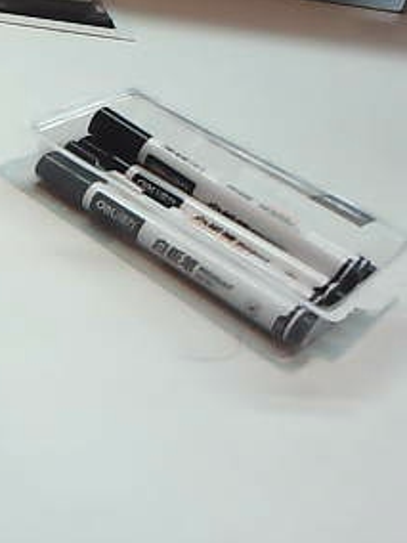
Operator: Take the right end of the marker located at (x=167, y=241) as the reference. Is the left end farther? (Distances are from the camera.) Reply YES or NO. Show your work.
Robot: Ends: left (x=40, y=157); right (x=309, y=335)
Axis, right to left (right, down, forward): (-0.79, -0.54, 0.28)
Result: YES
